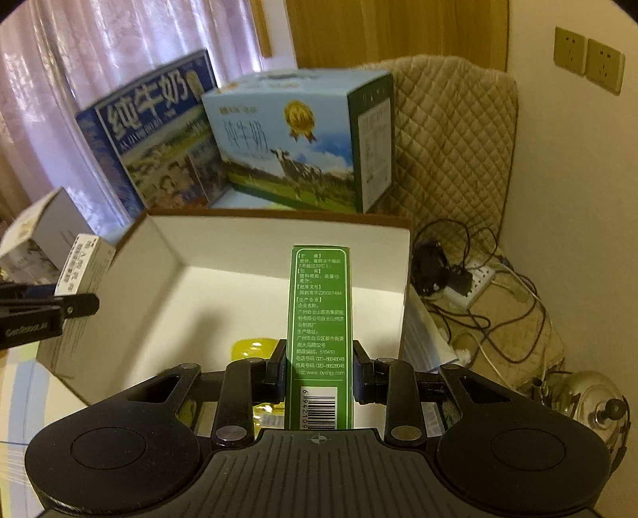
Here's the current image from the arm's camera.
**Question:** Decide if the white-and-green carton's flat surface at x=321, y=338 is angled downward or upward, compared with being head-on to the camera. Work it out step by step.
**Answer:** Normal (right, down, forward): x=-0.03, y=-0.46, z=-0.89
Result: Upward

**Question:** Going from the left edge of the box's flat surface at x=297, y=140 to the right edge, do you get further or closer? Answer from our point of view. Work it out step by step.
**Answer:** Normal (right, down, forward): x=-0.56, y=0.65, z=-0.51
Result: Closer

